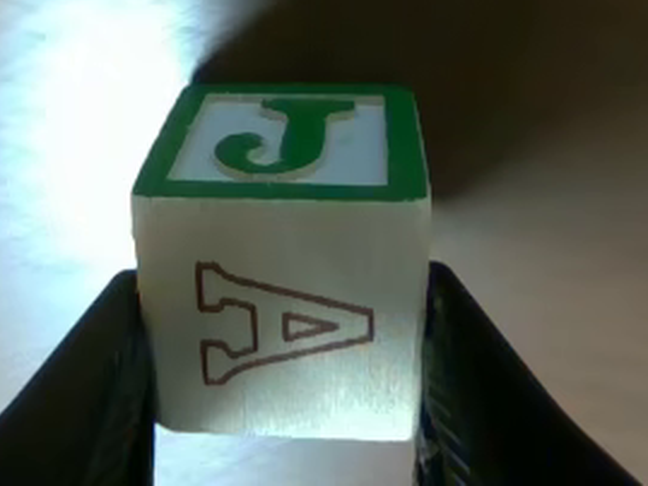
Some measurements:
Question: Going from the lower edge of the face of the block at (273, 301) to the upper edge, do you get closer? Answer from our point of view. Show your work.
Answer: Normal (right, down, forward): x=0.00, y=0.54, z=-0.84
Result: Yes

